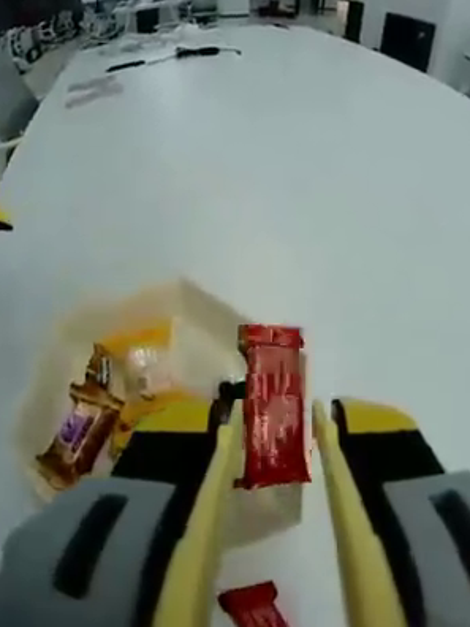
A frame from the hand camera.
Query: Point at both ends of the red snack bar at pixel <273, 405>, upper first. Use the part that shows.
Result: <269, 323> and <277, 487>
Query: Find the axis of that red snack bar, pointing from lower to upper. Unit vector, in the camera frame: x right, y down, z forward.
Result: (0.03, -0.80, 0.59)
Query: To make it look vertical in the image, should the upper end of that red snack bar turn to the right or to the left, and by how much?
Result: turn it right by 3°
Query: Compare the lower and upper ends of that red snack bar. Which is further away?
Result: upper
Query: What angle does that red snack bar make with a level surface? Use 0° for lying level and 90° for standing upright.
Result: 4°
